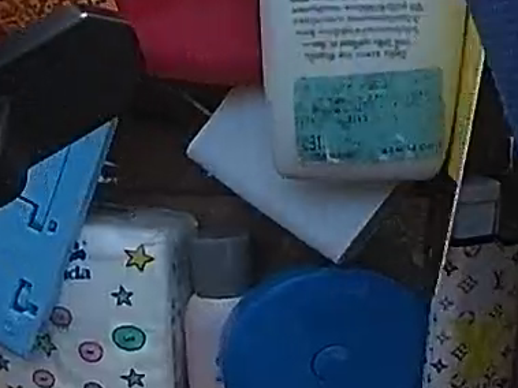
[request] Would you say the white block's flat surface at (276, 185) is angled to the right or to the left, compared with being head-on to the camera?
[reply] To the left.
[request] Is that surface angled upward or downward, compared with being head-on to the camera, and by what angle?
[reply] 4 degrees downward.
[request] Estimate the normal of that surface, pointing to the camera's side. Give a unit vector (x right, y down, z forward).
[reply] (-0.42, 0.08, -0.90)
